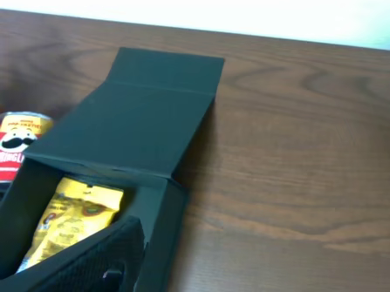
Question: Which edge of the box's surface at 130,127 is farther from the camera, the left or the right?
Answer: the left edge

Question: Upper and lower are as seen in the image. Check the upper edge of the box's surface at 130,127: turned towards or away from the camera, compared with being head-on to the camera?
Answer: away from the camera

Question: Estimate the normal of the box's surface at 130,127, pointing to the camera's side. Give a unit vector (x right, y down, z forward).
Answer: x=-0.13, y=-0.71, z=-0.69

